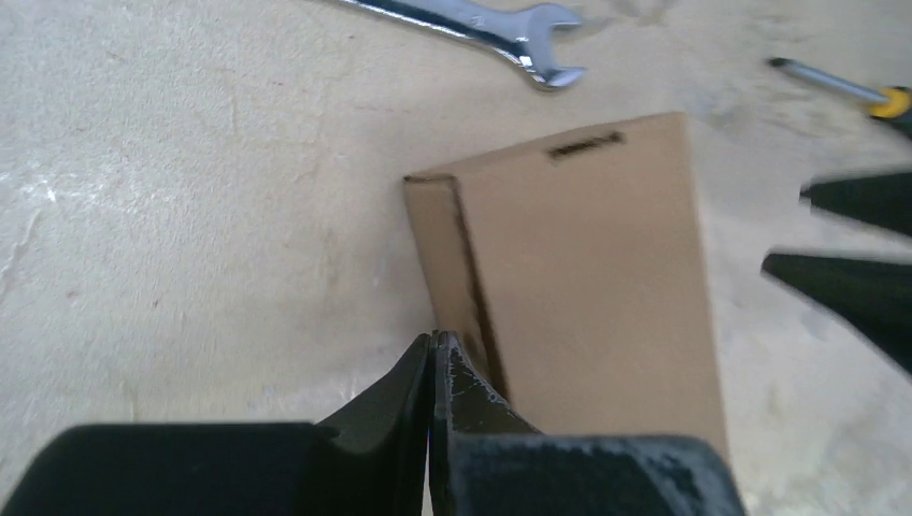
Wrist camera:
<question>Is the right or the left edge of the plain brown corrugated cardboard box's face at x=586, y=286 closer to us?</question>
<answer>the left edge</answer>
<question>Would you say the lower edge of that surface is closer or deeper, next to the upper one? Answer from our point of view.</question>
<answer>deeper</answer>
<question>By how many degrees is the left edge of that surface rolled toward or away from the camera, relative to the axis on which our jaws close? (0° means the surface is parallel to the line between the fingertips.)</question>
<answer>toward the camera by 23°</answer>
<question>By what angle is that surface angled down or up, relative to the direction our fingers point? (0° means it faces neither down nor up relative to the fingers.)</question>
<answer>up by 40°</answer>
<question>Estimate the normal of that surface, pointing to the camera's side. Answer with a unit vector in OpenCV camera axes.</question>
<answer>x=0.39, y=0.12, z=-0.91</answer>
